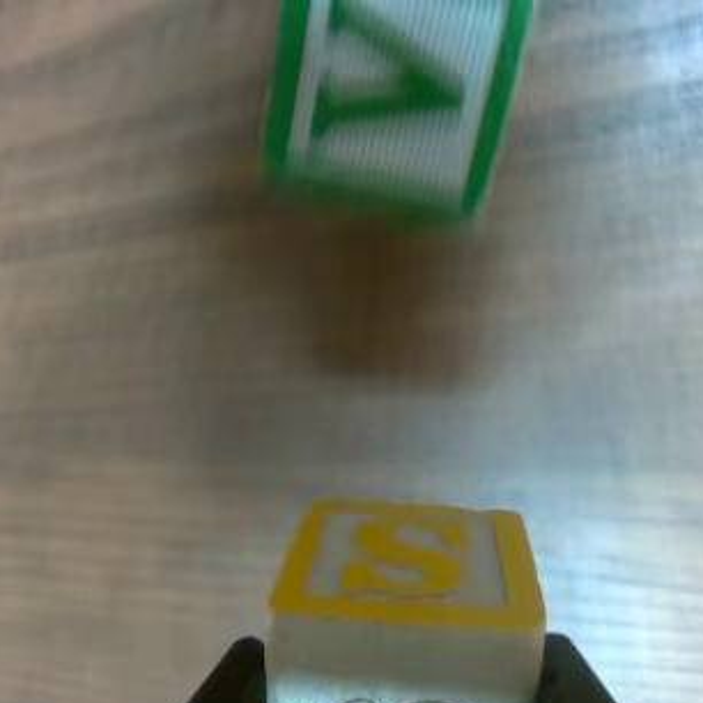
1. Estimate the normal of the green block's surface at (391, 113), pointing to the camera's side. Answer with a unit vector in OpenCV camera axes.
x=-0.17, y=0.33, z=-0.93
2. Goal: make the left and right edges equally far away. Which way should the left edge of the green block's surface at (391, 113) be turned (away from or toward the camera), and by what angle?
Turn it toward the camera by 7°
